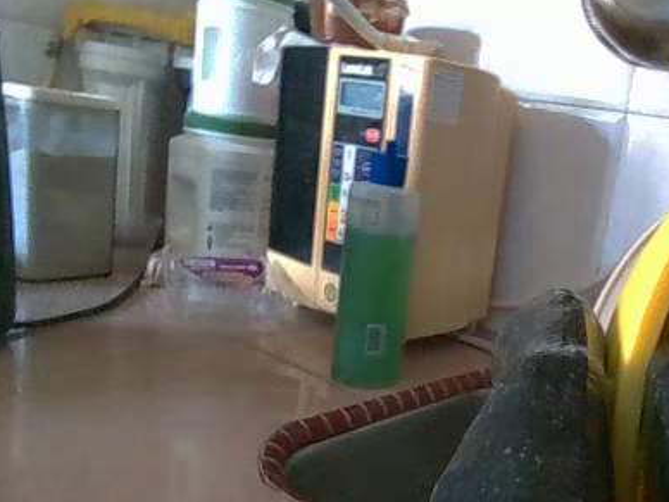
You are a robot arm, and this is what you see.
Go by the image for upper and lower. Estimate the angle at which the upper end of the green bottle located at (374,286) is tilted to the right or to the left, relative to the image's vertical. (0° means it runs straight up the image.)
6 degrees right.
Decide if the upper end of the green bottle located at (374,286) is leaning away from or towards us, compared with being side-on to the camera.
Towards.
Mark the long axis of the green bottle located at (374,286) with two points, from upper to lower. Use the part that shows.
(385,186) and (364,386)
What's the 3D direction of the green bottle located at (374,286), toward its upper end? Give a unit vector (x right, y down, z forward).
[0.10, -0.98, -0.16]
